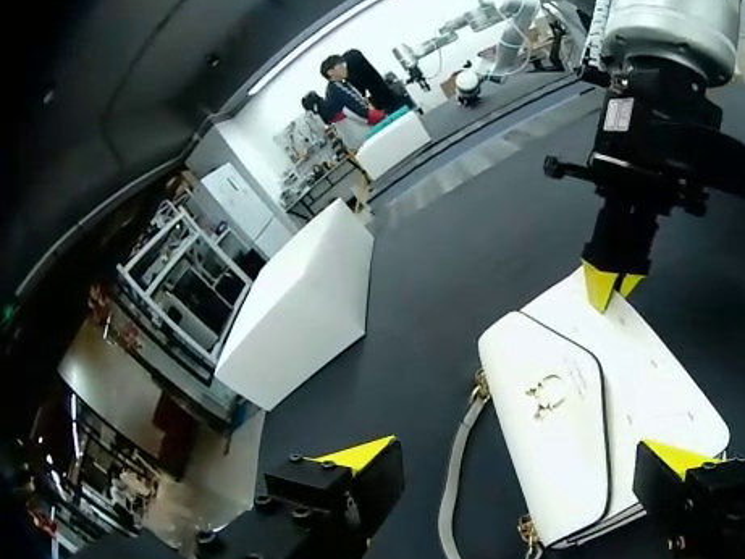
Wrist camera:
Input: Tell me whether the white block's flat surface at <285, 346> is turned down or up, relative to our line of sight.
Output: down
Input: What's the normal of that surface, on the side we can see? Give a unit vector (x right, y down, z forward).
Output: x=-0.04, y=0.48, z=-0.88
